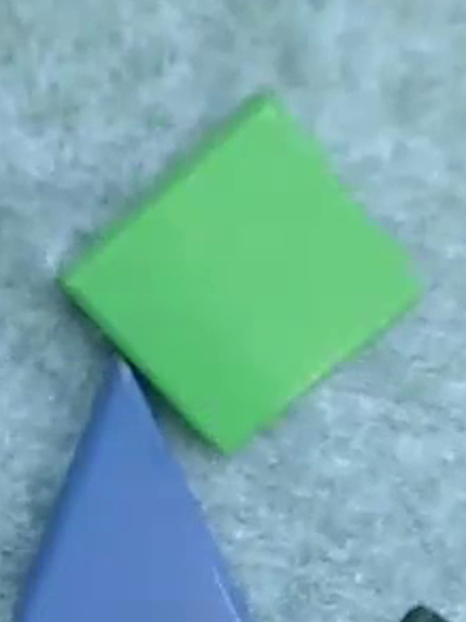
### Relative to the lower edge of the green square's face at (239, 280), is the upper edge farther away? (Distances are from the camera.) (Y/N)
N

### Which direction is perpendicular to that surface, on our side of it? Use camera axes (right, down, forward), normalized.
(0.19, 0.21, -0.96)

